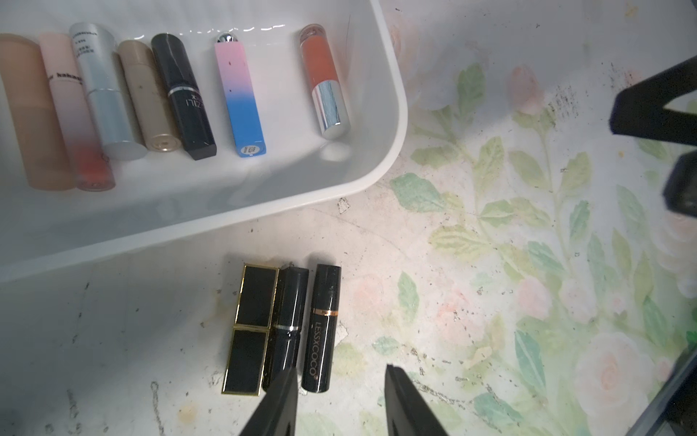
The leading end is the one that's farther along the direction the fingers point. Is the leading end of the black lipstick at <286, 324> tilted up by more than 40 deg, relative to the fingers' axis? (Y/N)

Y

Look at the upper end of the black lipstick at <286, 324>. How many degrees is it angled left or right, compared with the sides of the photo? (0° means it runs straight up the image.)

10 deg right.

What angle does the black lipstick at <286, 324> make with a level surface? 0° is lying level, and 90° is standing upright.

3 deg.

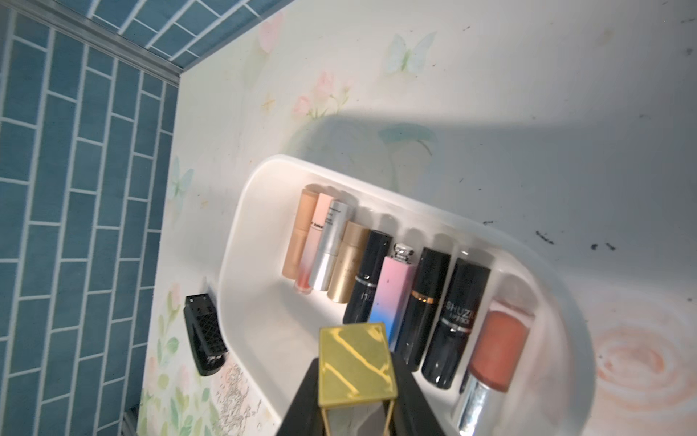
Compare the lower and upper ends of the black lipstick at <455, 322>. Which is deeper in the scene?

Lower.

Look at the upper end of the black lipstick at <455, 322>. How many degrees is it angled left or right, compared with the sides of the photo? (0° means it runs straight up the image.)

18 deg right.

